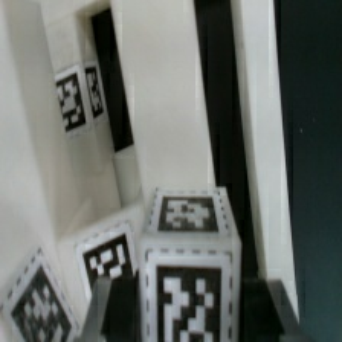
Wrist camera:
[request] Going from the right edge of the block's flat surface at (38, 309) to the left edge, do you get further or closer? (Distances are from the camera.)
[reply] closer
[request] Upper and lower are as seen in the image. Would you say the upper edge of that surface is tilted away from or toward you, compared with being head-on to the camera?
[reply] away from me
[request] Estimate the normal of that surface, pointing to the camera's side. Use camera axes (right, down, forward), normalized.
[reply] [0.82, -0.55, -0.16]
